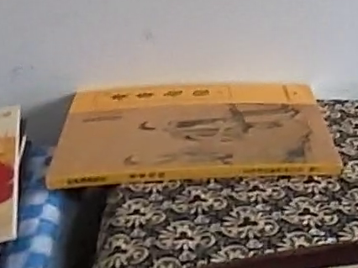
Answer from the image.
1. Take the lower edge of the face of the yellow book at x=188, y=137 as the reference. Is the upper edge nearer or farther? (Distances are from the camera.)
farther
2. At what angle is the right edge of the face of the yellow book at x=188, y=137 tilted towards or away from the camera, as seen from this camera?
towards the camera by 4 deg
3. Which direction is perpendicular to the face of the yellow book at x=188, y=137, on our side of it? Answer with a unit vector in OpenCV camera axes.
[-0.05, -0.87, -0.49]
